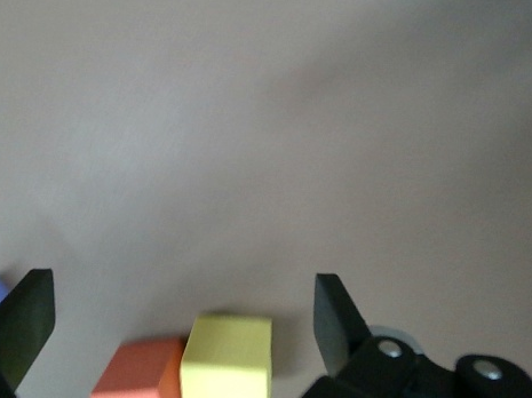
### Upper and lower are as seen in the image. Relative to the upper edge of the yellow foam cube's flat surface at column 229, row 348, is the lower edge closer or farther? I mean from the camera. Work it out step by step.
Normal (right, down, forward): (-0.01, -0.91, -0.40)
Result: closer

